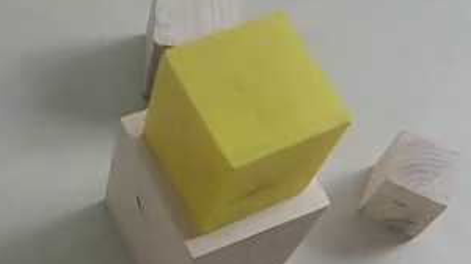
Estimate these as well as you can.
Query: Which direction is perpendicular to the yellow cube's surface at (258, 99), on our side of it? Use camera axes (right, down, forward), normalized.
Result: x=0.24, y=-0.50, z=-0.83
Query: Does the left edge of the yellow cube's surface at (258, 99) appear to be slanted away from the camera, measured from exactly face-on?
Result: no
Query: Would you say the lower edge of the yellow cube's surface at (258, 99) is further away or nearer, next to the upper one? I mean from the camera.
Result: nearer
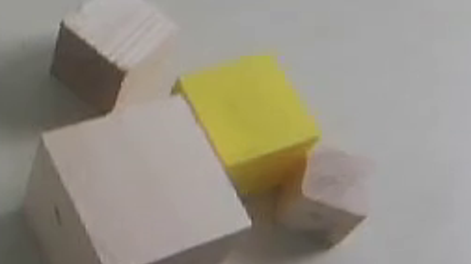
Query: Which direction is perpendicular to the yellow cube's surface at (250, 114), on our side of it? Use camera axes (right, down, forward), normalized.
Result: x=0.31, y=-0.50, z=-0.81
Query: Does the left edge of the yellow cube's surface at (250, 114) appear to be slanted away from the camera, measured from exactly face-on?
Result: no
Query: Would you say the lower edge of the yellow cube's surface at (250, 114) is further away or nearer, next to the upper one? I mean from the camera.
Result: nearer
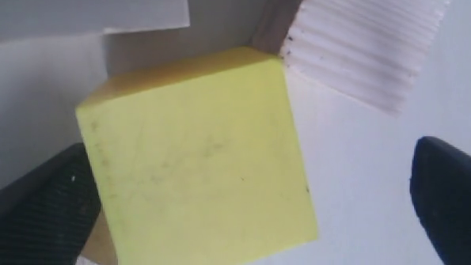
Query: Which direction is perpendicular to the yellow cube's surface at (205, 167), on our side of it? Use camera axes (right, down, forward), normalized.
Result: x=0.18, y=0.27, z=-0.95
